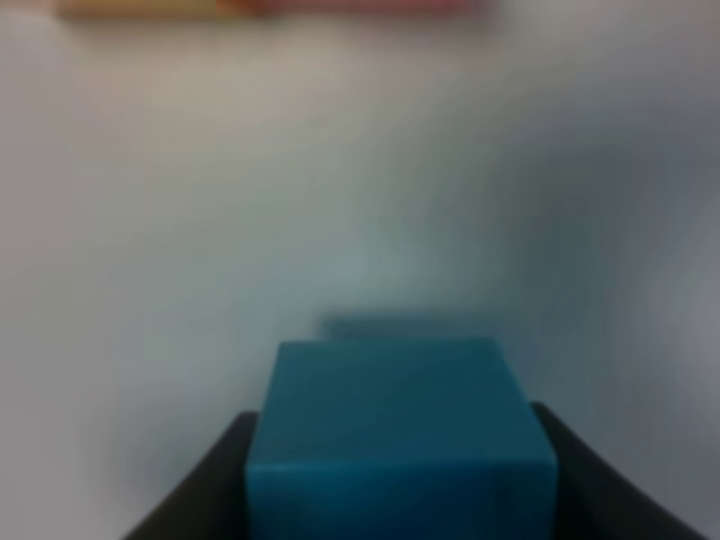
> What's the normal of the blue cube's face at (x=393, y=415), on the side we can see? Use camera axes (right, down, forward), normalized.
(0.01, -0.94, -0.35)
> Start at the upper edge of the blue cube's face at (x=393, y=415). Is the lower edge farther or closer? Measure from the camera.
closer
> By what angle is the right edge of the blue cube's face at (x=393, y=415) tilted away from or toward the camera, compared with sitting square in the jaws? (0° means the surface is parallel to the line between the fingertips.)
1 degree toward the camera
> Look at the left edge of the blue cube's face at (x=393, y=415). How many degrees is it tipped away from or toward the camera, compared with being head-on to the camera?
3 degrees toward the camera
